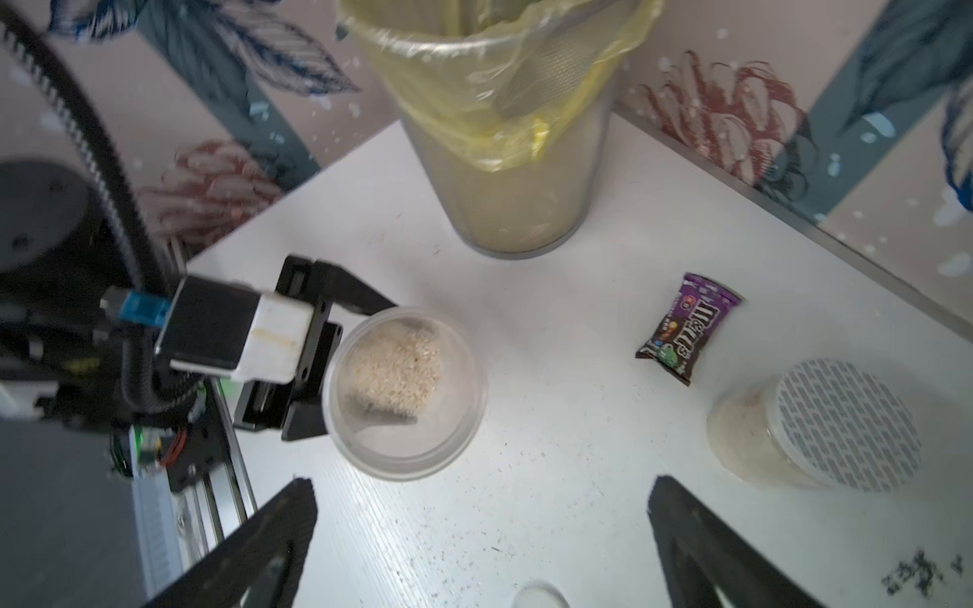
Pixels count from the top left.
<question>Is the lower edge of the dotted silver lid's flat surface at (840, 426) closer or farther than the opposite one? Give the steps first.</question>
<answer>Normal (right, down, forward): x=-0.14, y=-0.42, z=-0.90
Result: Closer.</answer>
